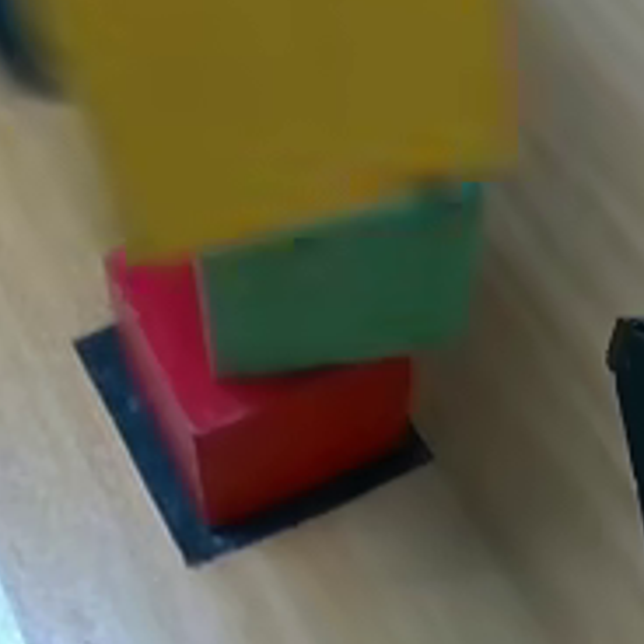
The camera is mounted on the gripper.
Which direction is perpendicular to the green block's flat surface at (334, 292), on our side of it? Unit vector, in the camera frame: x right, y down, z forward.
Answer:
x=0.18, y=0.81, z=-0.56
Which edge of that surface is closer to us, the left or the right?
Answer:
the left edge
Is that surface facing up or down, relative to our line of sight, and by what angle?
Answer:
down by 54°
